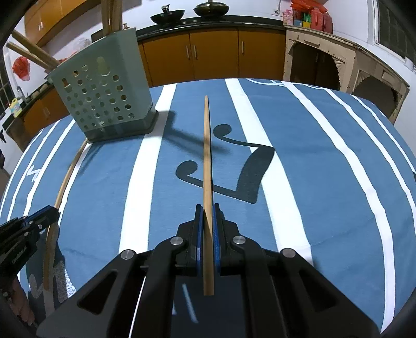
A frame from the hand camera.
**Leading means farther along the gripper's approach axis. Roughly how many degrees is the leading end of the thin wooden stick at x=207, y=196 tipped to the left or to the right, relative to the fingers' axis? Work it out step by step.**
Ends: upper x=206, y=96; lower x=209, y=295
Axis, lower to upper (right, down, forward): (-0.01, -0.76, 0.65)
Fingers: (0.00, -0.26, 0.97)
Result: 1 deg left

